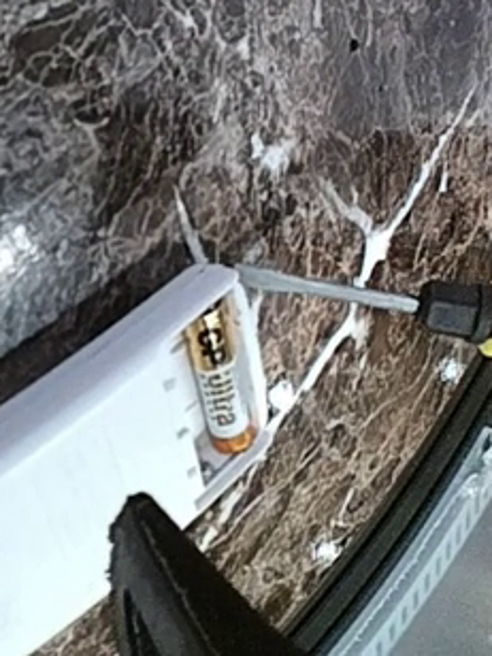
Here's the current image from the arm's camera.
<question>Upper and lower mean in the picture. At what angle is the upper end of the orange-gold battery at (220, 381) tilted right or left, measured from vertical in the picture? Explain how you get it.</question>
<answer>Ends: upper (203, 309); lower (236, 454)
Result: left by 13°</answer>
